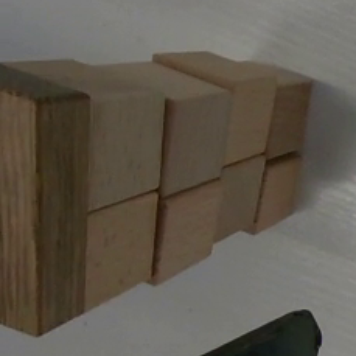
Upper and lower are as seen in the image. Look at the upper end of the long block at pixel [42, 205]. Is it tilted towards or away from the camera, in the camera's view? Towards
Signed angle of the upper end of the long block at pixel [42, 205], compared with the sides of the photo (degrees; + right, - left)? 2
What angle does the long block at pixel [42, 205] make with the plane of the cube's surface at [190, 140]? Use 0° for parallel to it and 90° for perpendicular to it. 1°
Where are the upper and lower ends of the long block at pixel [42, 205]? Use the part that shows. [45, 73] and [38, 334]
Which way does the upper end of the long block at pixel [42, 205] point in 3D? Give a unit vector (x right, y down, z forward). x=0.12, y=-0.92, z=-0.36
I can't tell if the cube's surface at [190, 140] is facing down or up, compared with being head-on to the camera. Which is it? Down
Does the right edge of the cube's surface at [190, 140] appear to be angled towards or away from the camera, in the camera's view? Away
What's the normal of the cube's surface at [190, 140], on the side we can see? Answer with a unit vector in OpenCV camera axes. x=0.81, y=0.29, z=-0.51
